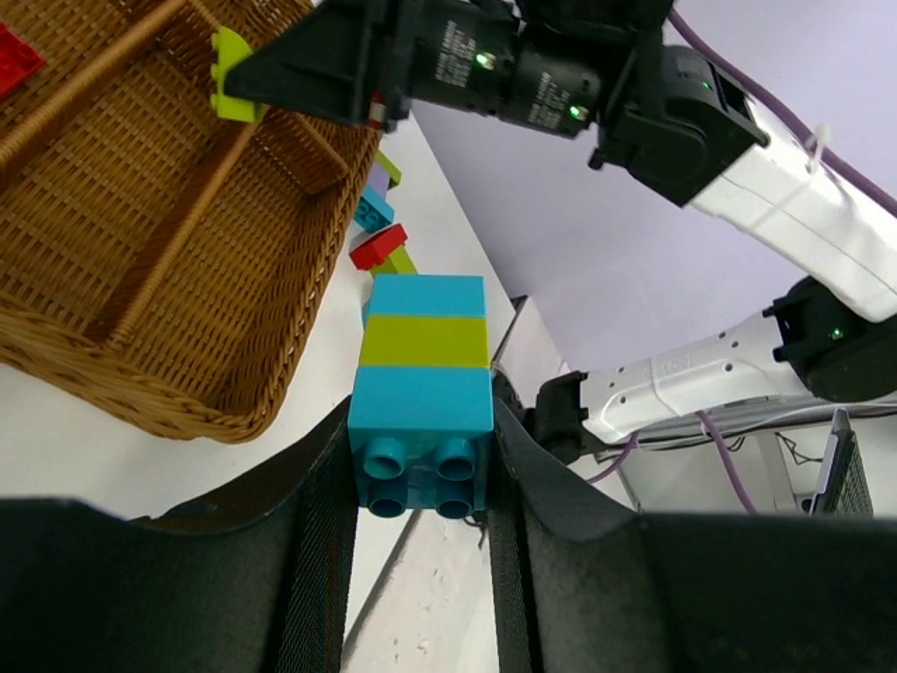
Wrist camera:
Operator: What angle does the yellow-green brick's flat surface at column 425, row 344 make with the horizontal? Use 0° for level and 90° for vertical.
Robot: 57 deg
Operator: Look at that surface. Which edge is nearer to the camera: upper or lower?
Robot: The lower edge
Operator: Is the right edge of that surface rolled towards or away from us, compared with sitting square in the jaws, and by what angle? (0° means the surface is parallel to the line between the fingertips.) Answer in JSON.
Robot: {"direction": "away", "degrees": 1}
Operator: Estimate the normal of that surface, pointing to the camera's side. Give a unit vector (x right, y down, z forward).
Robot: x=0.02, y=-0.75, z=-0.66
